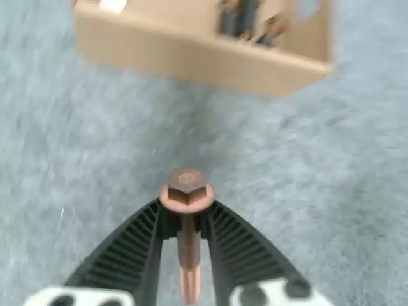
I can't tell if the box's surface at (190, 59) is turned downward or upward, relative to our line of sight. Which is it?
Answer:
Down
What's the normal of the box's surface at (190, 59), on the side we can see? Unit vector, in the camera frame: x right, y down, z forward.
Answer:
(-0.04, 0.99, -0.15)
